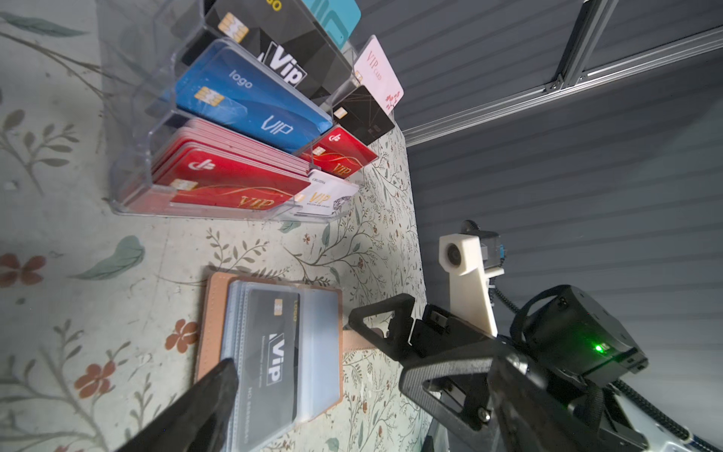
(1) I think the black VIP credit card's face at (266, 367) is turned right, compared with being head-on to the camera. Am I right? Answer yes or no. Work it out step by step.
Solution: Normal (right, down, forward): (0.89, -0.17, -0.42)
Result: Yes.
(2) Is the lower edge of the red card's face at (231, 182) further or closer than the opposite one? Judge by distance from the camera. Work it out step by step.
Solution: Normal (right, down, forward): (0.39, 0.90, -0.19)
Result: Further.
